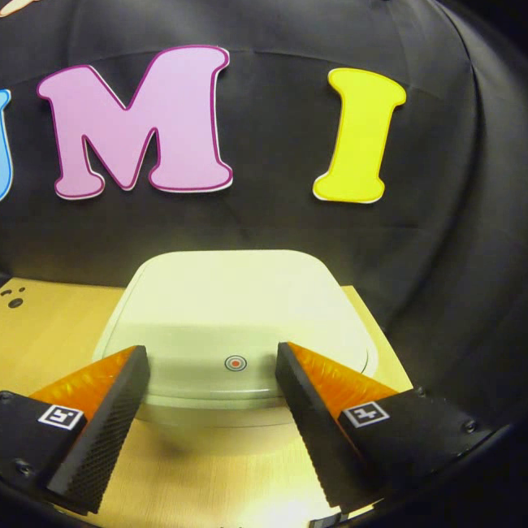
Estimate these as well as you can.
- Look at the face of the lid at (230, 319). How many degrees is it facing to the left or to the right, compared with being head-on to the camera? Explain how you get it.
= Normal (right, down, forward): [0.06, -0.84, -0.54]
Result: 0 degrees
